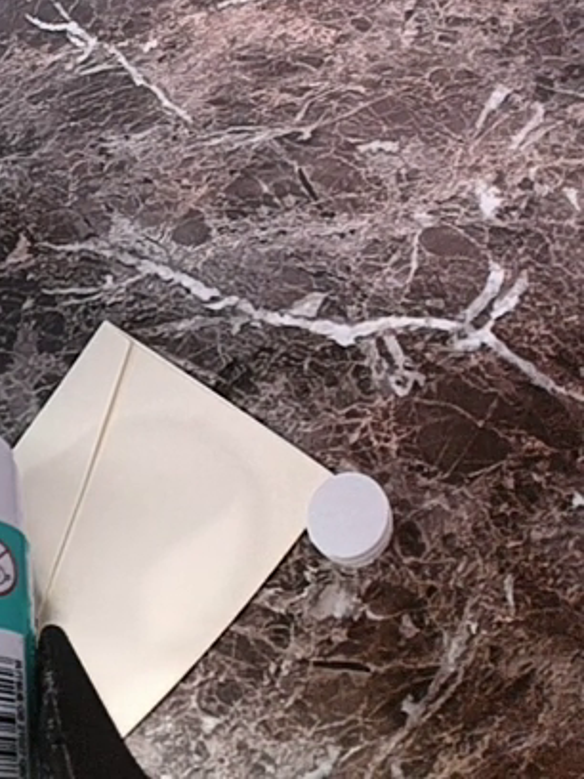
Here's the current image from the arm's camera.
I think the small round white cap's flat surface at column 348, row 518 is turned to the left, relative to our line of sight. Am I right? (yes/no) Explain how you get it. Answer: Normal (right, down, forward): [-0.28, -0.35, -0.90]
Result: Yes
